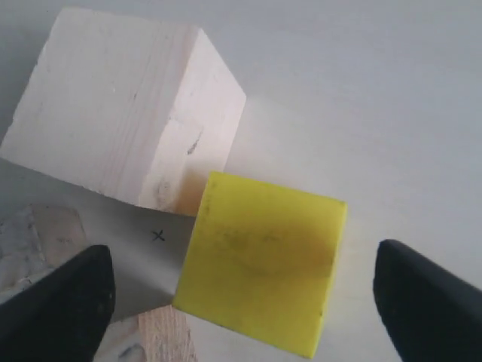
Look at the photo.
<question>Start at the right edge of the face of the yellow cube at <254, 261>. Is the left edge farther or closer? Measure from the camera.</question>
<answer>Farther</answer>
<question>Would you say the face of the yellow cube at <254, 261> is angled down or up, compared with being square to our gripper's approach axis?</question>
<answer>Up</answer>
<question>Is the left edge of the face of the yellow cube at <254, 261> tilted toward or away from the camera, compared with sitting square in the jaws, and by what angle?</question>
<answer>17 degrees away</answer>
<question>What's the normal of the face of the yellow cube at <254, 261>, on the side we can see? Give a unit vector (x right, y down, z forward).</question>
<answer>x=-0.27, y=-0.19, z=-0.94</answer>
